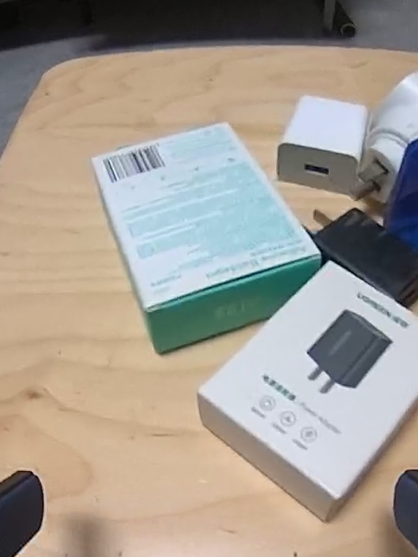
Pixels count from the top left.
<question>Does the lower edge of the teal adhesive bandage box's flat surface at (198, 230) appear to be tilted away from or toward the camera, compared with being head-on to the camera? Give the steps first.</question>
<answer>Normal (right, down, forward): x=-0.09, y=-0.65, z=-0.75
Result: Toward</answer>
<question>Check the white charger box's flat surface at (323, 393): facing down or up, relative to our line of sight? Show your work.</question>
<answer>Normal (right, down, forward): x=-0.07, y=-0.64, z=-0.77
Result: Up</answer>
